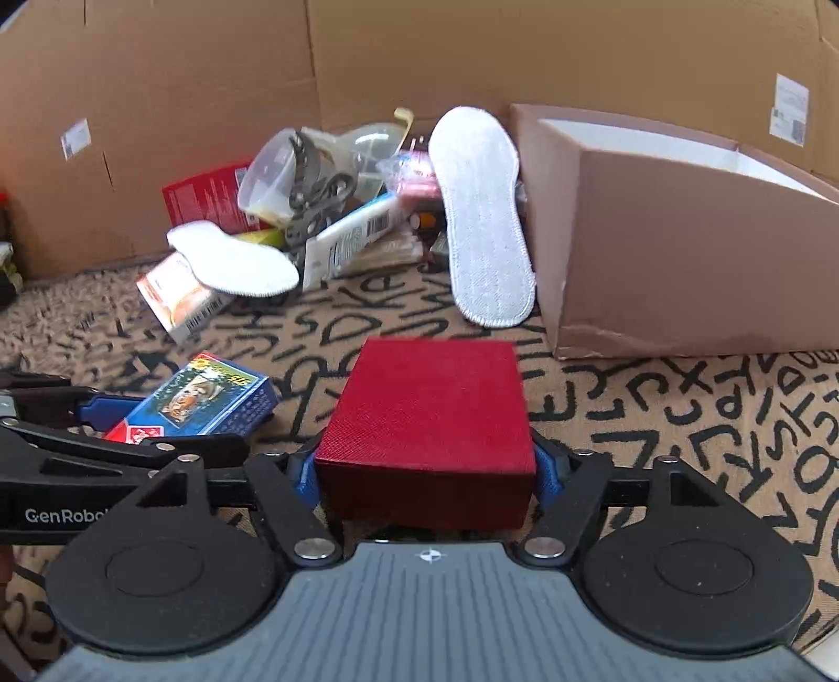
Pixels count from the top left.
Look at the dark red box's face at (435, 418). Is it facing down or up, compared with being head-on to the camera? Up.
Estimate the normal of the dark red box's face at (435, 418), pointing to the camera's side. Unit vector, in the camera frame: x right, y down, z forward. [-0.04, -0.84, -0.54]
